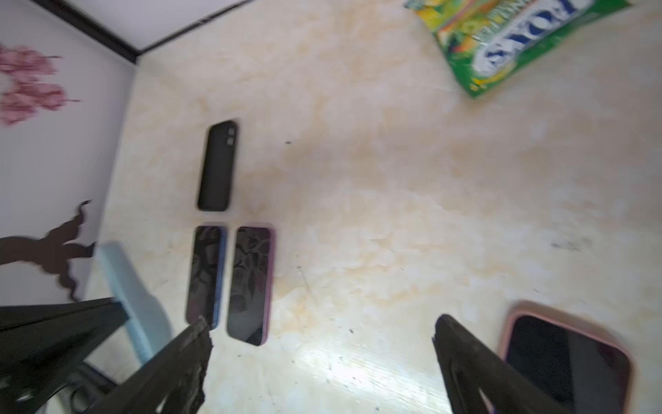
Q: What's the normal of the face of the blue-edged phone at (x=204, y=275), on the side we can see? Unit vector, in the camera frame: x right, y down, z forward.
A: [-0.40, -0.13, -0.91]
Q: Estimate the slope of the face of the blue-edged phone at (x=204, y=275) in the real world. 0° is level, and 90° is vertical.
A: 2°.
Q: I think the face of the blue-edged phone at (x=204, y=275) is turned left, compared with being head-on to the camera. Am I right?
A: Yes.
